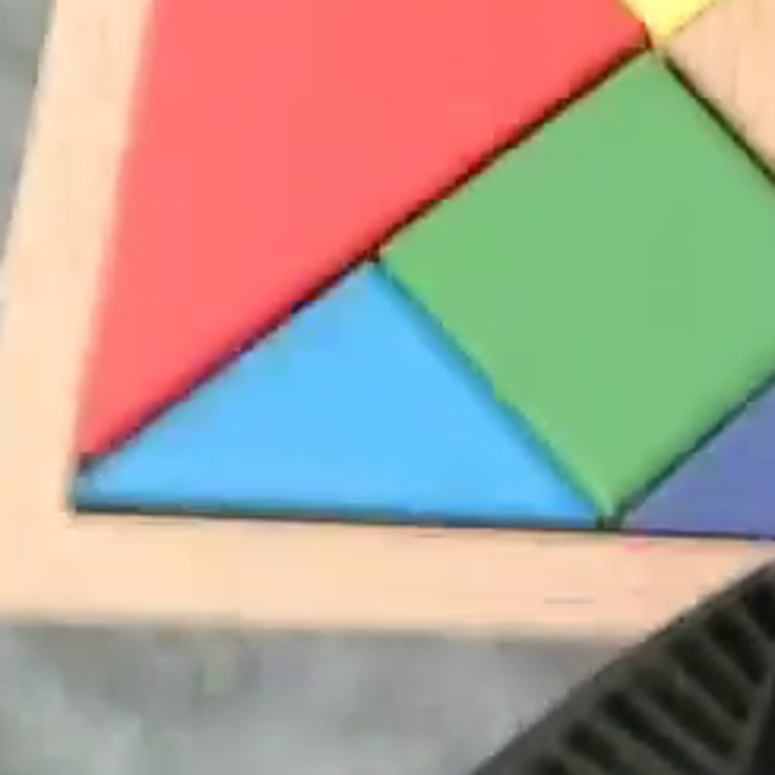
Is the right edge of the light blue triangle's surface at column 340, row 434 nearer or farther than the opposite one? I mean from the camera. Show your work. Normal (right, down, forward): [-0.20, -0.17, -0.96]
Result: Nearer
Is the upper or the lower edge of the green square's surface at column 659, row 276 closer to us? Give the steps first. Normal (right, down, forward): [-0.18, -0.19, -0.97]
Result: The lower edge
